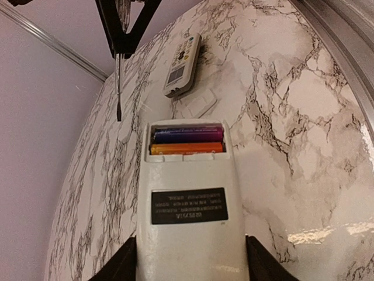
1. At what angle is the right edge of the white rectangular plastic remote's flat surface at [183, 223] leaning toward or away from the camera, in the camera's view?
2° toward the camera.
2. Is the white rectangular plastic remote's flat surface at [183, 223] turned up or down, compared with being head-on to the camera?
Up.
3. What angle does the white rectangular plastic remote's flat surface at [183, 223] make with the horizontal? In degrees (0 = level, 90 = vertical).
39°.
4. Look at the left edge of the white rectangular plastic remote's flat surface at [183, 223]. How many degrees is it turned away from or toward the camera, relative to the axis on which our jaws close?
1° toward the camera.
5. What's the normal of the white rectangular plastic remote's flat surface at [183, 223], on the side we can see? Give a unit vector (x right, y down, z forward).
(-0.02, -0.57, -0.82)
